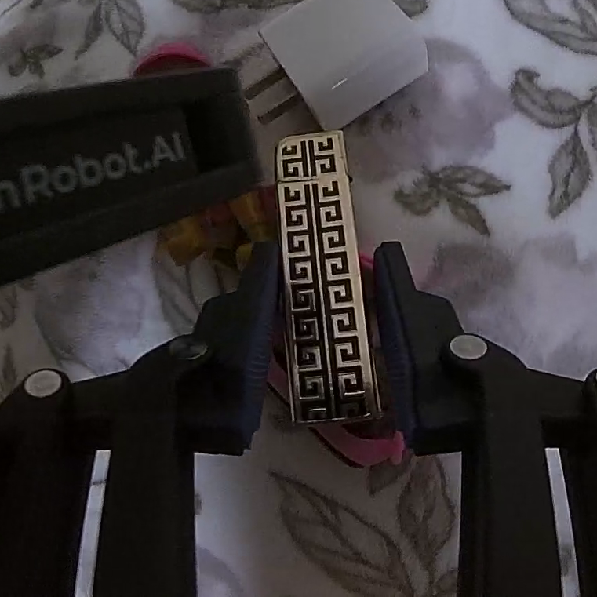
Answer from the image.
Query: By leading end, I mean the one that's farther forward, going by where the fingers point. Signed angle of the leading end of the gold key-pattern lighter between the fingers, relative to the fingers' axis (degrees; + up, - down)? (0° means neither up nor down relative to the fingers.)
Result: 36
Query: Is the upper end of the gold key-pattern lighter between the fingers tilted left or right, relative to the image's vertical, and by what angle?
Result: 5° left
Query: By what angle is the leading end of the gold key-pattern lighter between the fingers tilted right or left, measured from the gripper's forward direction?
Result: 6° left
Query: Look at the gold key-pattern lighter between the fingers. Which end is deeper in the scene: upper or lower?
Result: the upper end
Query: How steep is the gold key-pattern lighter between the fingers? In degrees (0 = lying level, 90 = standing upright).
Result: 12°
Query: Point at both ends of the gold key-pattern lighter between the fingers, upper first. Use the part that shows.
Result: <309, 132> and <337, 425>
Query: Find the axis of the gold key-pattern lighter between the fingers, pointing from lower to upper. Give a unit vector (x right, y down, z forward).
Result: (-0.06, -0.94, 0.33)
